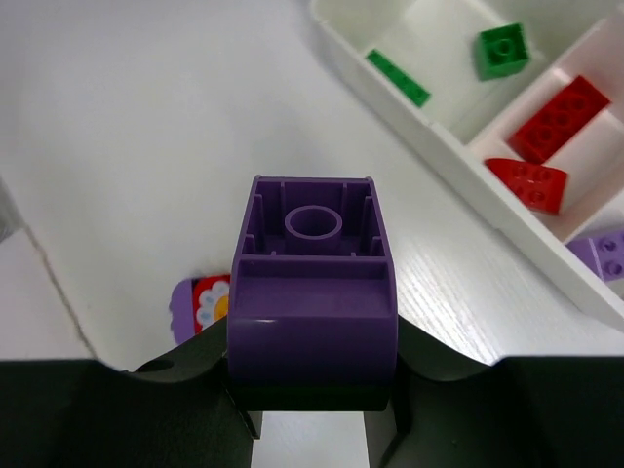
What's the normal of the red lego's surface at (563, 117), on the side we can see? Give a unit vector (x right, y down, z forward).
x=-0.24, y=-0.01, z=-0.97
